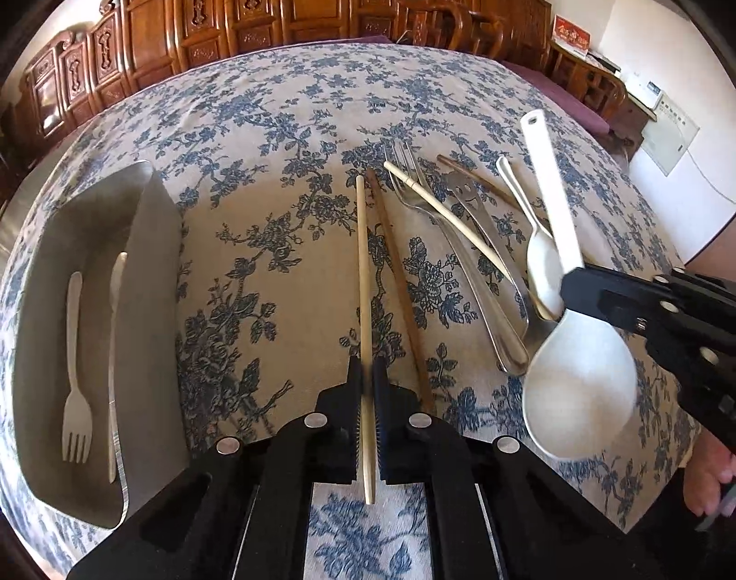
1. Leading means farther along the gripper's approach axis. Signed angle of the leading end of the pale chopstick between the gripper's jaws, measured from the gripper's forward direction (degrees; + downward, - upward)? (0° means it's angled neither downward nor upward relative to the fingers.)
-47
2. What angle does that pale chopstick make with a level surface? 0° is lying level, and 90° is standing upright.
1 deg
